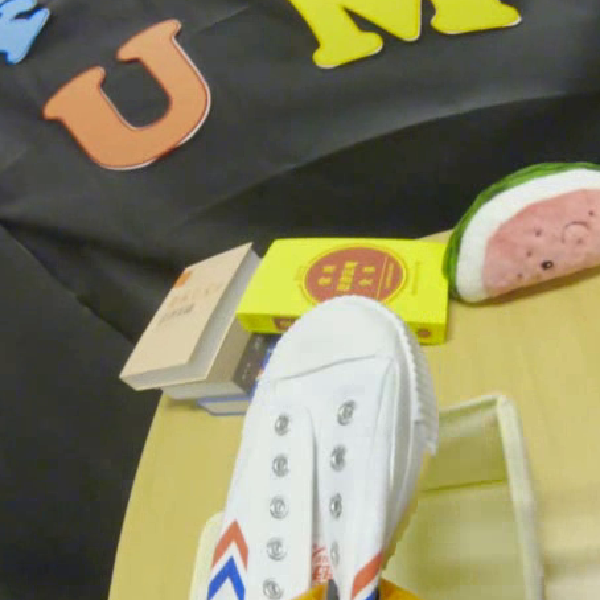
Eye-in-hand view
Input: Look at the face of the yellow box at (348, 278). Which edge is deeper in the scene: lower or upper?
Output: upper
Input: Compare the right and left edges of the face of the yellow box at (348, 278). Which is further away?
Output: left
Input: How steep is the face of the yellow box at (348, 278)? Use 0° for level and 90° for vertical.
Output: 20 degrees
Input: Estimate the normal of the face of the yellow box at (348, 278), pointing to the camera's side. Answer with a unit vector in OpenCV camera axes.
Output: [-0.24, -0.68, -0.70]
